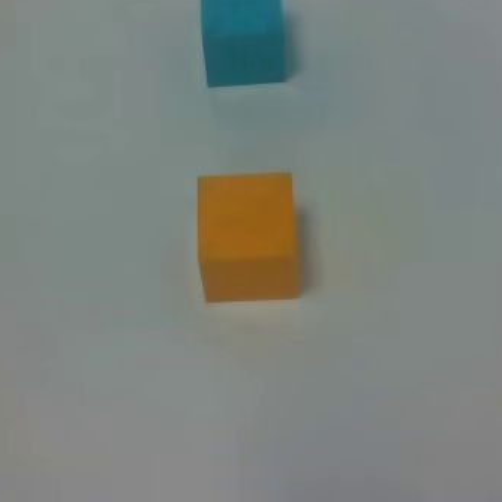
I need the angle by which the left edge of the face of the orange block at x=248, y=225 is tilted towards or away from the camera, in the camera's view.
away by 2°
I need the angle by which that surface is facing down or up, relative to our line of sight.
up by 29°
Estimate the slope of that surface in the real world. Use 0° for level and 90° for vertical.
4°
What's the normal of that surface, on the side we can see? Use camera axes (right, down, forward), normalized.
(-0.03, -0.47, -0.88)
